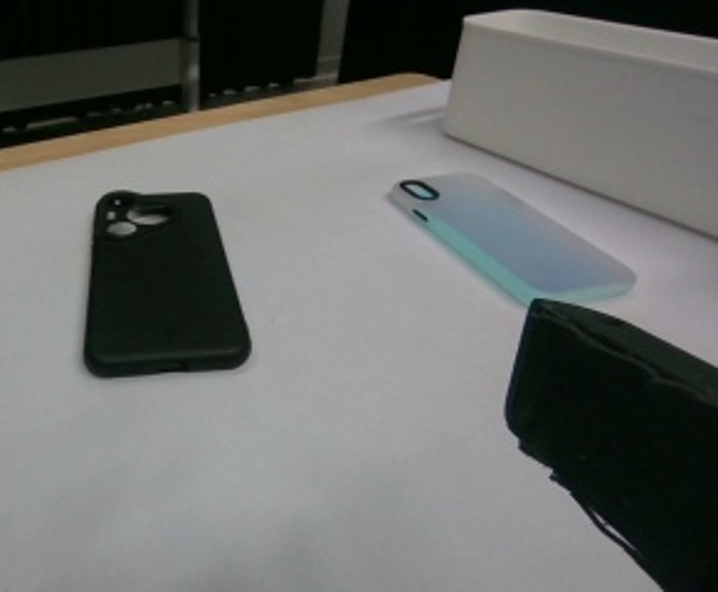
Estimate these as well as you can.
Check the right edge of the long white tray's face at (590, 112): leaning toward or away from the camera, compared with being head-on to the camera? Toward the camera
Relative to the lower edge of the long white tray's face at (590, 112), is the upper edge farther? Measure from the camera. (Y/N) N
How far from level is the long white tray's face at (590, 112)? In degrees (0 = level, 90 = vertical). 87°
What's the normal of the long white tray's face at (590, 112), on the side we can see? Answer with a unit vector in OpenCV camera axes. x=-0.70, y=0.36, z=-0.61
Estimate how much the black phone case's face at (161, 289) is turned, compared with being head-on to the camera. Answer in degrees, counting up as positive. 53
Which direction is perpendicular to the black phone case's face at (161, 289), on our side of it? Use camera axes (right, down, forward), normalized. x=0.19, y=-0.79, z=-0.58
